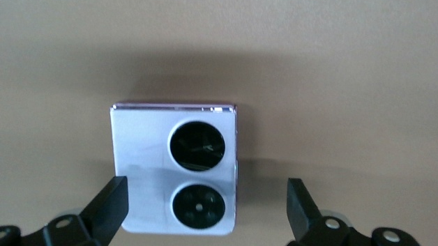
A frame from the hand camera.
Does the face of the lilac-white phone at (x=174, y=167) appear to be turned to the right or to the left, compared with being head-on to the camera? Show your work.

Normal (right, down, forward): [-0.11, 0.33, -0.94]
Result: Left.

